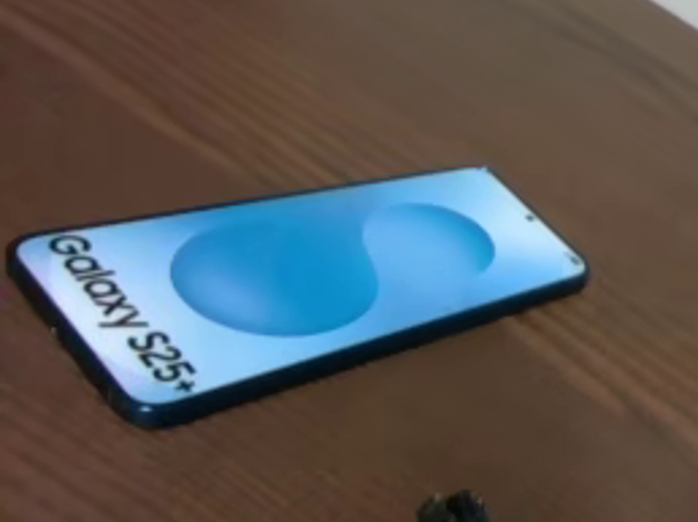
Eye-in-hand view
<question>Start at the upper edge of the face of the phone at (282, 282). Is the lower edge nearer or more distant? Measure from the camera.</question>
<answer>Nearer</answer>
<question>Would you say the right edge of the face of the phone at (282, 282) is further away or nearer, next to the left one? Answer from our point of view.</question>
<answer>Further away</answer>
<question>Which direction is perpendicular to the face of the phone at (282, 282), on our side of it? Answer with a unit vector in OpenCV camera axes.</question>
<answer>(0.16, -0.74, -0.65)</answer>
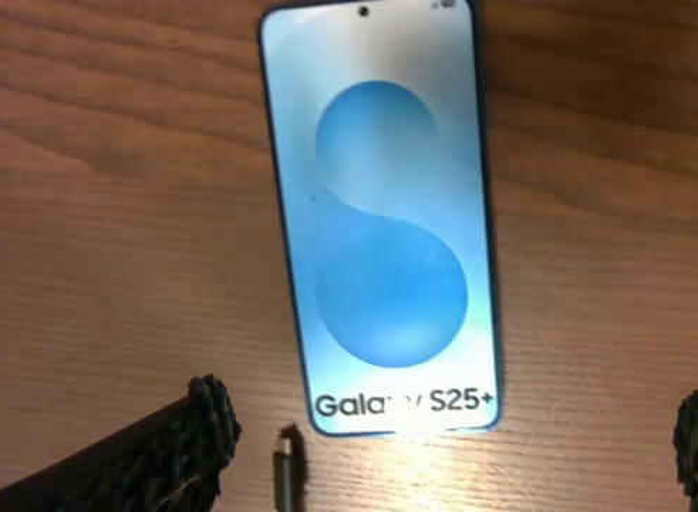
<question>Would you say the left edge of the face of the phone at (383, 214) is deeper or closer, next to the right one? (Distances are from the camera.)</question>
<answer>Deeper</answer>
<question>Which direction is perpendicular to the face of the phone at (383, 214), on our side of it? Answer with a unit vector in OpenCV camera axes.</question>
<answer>(-0.23, 0.15, -0.96)</answer>
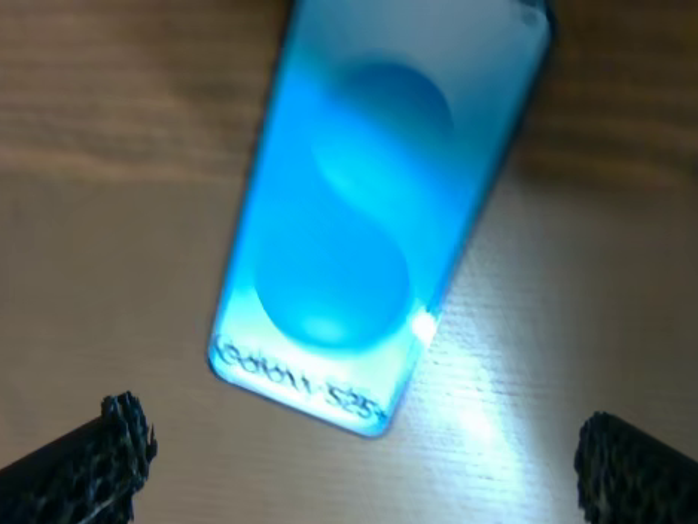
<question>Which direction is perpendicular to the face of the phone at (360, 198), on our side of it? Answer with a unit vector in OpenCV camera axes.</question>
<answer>(-0.20, 0.29, -0.94)</answer>
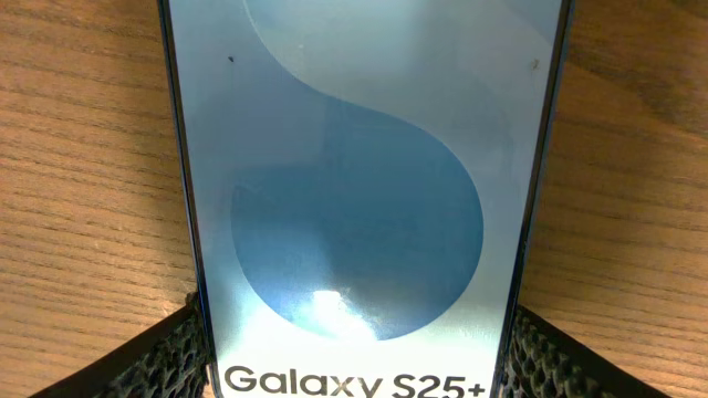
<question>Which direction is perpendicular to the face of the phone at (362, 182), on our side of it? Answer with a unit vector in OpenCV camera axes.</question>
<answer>(-0.02, 0.30, -0.95)</answer>
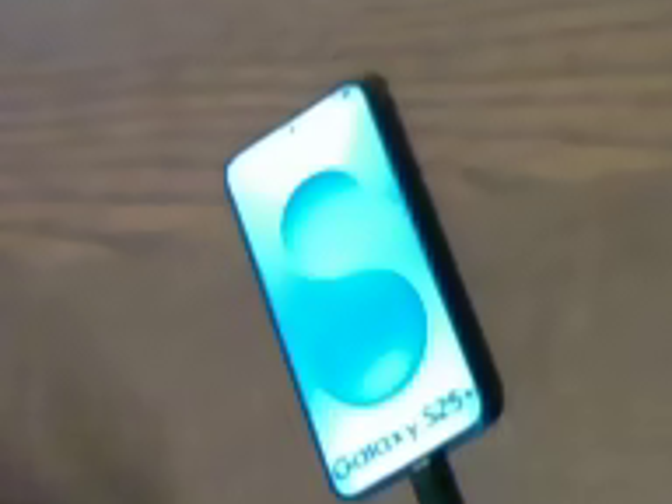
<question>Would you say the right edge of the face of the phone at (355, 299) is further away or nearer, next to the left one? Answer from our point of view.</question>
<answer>Nearer</answer>
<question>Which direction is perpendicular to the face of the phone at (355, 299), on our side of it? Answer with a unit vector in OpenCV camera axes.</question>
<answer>(-0.71, -0.18, -0.68)</answer>
